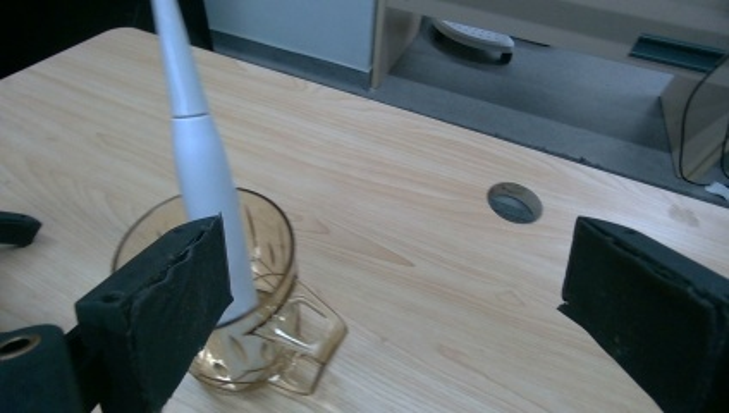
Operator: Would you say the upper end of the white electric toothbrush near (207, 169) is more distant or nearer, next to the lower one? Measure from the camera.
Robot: Nearer.
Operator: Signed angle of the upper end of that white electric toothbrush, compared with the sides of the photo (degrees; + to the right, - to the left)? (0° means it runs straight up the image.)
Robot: -18
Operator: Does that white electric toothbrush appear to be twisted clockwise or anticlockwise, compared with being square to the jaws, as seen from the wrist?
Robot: Anticlockwise.
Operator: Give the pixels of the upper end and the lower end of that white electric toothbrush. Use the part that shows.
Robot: (153, 0) and (254, 312)
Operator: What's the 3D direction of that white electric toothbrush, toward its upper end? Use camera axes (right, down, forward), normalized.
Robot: [-0.15, -0.91, -0.37]
